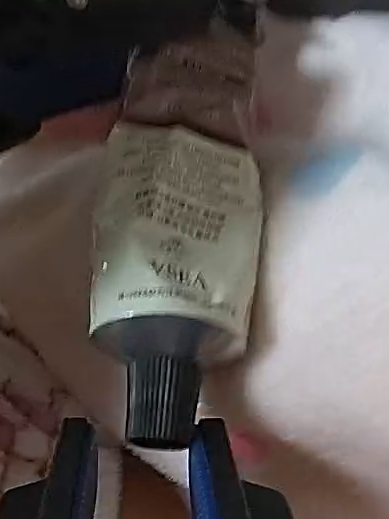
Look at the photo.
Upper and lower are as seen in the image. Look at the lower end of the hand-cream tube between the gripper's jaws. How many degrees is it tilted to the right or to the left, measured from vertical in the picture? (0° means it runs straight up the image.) to the left by 4°
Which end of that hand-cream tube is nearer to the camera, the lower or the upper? the lower end
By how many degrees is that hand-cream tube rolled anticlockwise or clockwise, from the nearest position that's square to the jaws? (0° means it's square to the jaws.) clockwise by 6°
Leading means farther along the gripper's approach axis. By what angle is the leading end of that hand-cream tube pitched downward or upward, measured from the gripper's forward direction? upward by 55°
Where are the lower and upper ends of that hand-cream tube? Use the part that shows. (x=162, y=449) and (x=191, y=17)
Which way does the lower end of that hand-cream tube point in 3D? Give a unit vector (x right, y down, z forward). (-0.05, 0.93, -0.37)
